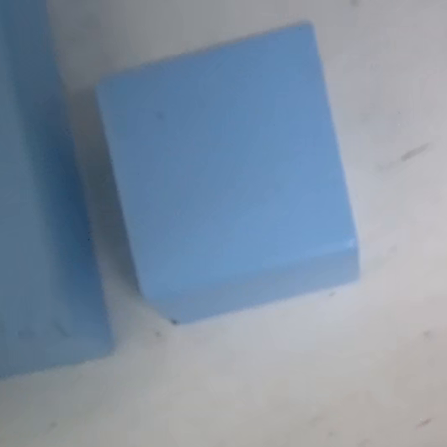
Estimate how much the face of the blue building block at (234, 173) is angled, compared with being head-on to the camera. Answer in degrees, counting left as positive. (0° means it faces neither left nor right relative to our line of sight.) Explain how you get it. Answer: Normal (right, down, forward): x=-0.25, y=-0.33, z=-0.91
Result: 14
